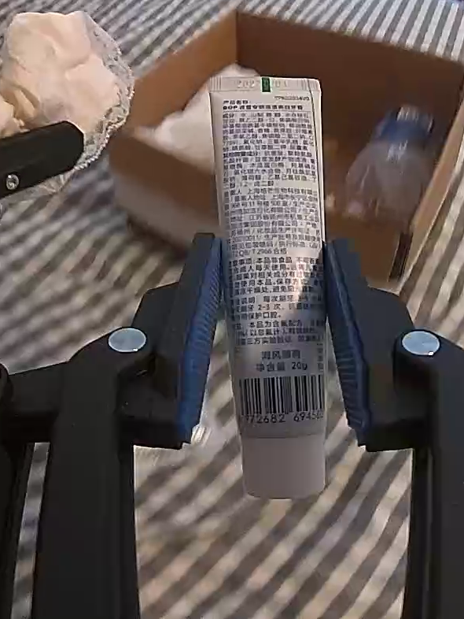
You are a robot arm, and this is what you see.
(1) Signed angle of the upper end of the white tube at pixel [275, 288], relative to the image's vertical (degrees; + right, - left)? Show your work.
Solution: Ends: upper [264, 74]; lower [287, 498]
Result: -3
